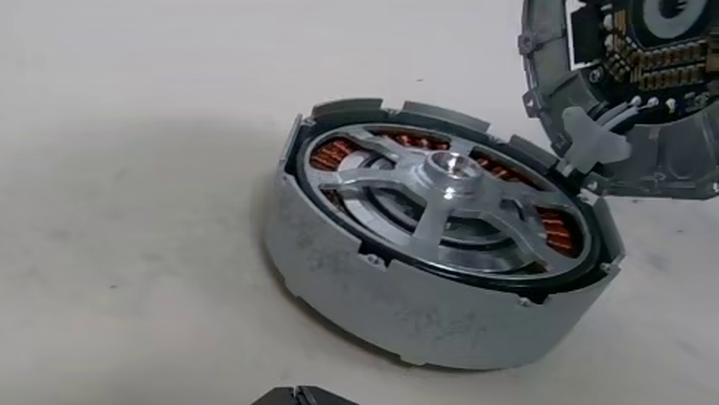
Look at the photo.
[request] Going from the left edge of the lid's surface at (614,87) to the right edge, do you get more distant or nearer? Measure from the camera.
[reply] nearer
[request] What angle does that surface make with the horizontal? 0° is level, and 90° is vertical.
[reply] 87°
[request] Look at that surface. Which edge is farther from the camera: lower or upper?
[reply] lower
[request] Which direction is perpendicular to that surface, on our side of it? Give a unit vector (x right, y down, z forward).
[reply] x=-0.62, y=0.29, z=-0.73
